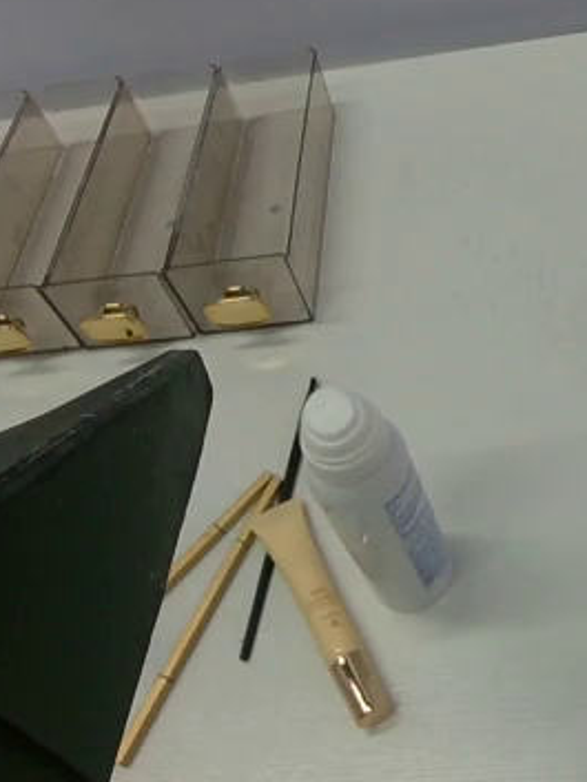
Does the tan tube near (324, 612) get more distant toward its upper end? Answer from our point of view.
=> Yep
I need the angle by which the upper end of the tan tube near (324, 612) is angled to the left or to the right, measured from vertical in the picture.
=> To the left by 27°
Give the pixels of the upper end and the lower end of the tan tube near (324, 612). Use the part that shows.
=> (271, 508) and (379, 722)
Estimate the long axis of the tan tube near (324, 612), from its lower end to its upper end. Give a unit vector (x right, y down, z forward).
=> (-0.39, -0.66, 0.64)
